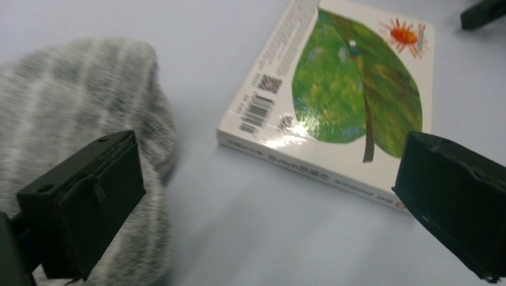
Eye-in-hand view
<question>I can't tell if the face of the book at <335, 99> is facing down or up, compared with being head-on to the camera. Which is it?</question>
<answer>Up</answer>
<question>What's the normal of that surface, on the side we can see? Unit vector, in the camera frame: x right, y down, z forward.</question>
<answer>x=0.05, y=-0.49, z=-0.87</answer>
